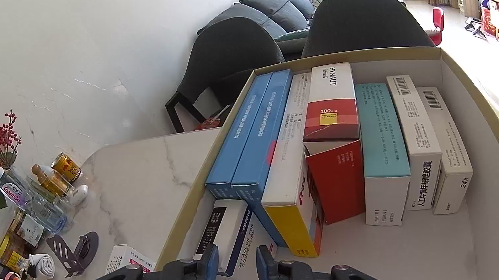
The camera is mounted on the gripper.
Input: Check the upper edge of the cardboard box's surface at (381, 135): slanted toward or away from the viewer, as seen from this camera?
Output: Away.
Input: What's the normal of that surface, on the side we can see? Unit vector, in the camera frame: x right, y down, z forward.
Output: [-0.38, -0.72, -0.58]
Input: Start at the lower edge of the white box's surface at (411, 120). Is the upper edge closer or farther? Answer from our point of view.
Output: Farther.
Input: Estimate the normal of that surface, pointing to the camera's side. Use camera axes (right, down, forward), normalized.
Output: [-0.42, -0.72, -0.56]
